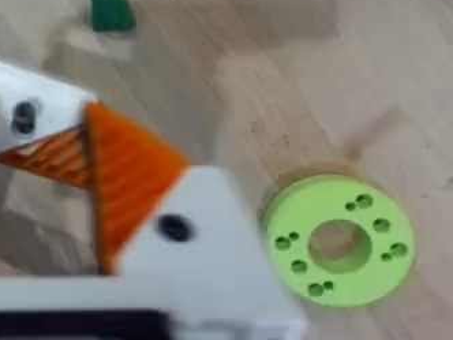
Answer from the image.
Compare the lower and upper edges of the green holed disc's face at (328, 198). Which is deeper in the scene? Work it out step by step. Normal (right, down, forward): (0.16, 0.33, -0.93)
Result: Lower.
